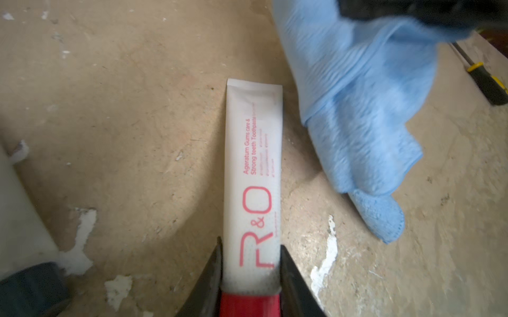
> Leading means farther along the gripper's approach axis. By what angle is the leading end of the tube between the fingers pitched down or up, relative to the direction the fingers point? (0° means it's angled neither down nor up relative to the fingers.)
30° up
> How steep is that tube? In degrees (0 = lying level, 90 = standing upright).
14°
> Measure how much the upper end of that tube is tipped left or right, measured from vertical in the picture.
1° left
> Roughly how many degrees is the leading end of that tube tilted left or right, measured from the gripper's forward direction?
1° left
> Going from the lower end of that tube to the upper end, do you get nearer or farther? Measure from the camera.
farther
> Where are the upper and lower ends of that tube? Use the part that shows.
column 250, row 79 and column 254, row 316
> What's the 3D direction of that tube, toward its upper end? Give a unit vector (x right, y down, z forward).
(-0.02, -0.84, 0.54)
